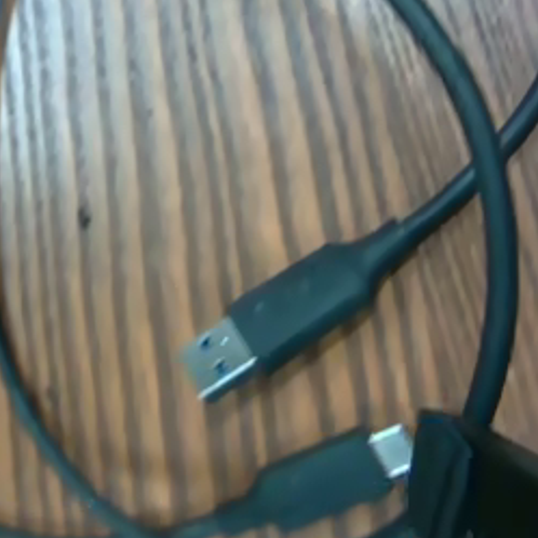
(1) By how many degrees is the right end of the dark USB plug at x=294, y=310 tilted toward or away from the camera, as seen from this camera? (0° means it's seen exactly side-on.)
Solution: 0 deg
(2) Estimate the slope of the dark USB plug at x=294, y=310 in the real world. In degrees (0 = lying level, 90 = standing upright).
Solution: 10 deg
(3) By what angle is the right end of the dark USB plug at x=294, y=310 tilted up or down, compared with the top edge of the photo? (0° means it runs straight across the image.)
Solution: up by 35 deg
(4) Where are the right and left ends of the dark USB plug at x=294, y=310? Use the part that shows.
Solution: x=403, y=234 and x=190, y=383
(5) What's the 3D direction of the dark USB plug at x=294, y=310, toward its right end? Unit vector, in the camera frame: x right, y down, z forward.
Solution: (0.81, -0.59, 0.01)
